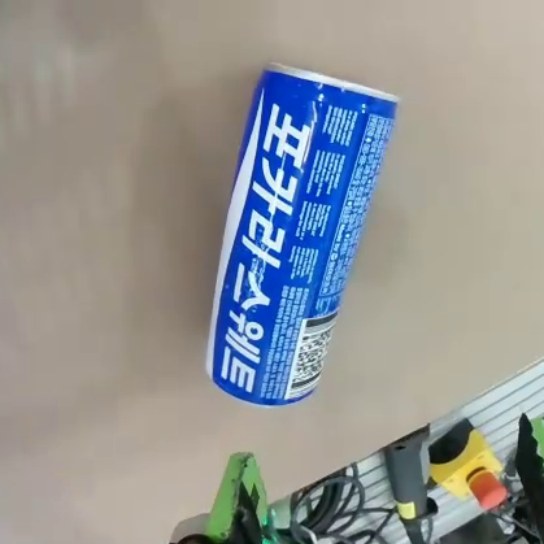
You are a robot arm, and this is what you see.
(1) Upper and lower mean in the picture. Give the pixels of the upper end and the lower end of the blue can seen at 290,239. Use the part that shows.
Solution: 327,75 and 259,405
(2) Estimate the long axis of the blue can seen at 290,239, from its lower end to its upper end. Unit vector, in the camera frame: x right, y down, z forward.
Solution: (0.16, -0.90, -0.41)
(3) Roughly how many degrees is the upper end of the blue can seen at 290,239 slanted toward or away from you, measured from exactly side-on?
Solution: 23° toward
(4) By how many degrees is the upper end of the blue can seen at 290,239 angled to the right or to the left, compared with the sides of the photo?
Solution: 12° right
